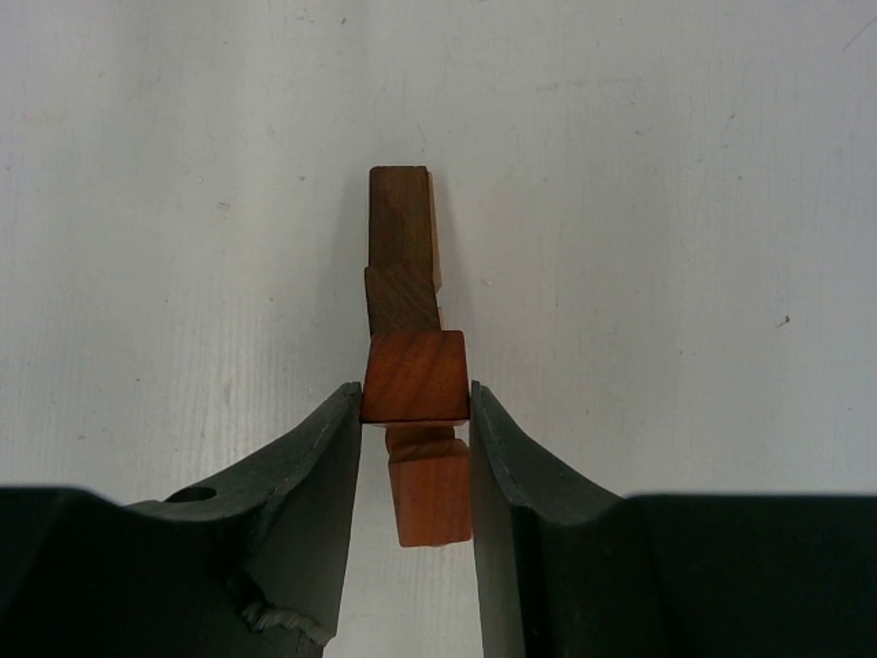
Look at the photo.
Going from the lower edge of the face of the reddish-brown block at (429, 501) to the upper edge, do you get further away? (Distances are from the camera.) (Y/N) N
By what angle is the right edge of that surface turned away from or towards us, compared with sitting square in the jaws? 6 degrees away.
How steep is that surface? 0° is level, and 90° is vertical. 40 degrees.
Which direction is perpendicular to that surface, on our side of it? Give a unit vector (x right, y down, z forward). (0.09, 0.59, -0.80)
